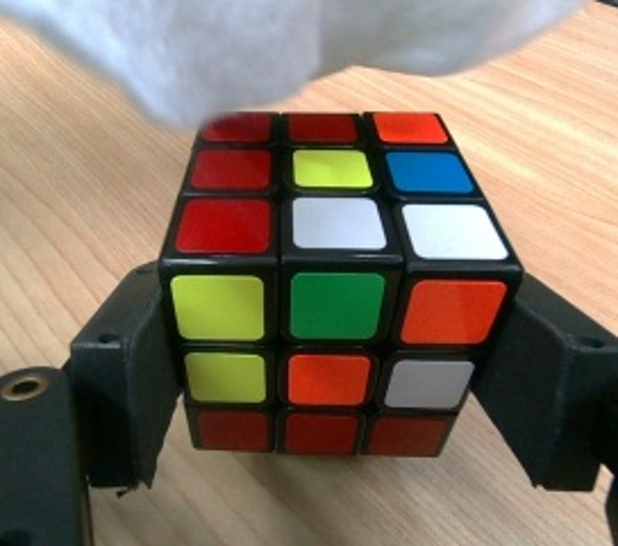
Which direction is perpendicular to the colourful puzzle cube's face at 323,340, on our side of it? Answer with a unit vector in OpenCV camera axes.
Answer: x=0.04, y=0.60, z=-0.80
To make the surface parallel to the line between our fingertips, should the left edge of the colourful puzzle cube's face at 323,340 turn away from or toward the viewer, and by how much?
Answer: turn it toward the viewer by 1°
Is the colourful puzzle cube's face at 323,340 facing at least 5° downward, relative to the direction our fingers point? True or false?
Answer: true
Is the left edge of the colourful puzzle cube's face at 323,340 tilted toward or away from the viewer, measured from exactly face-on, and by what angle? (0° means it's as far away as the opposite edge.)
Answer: toward by 5°
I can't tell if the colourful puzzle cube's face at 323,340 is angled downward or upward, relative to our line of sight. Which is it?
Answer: down
